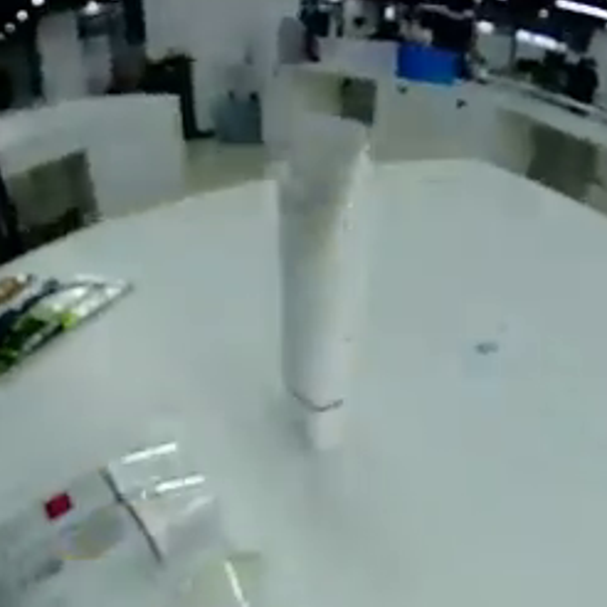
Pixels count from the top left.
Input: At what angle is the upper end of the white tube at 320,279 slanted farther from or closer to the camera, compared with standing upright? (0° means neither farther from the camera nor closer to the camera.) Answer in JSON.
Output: {"direction": "none", "degrees": 0}
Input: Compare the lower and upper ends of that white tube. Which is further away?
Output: lower
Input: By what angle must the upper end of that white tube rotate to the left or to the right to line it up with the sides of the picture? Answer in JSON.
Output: {"turn": "left", "degrees": 2}
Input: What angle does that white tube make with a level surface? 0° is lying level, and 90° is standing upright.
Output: 90°
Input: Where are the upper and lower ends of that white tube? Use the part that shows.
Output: 325,114 and 315,447
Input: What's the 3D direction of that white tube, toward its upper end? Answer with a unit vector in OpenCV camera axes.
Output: (0.00, -0.87, -0.49)
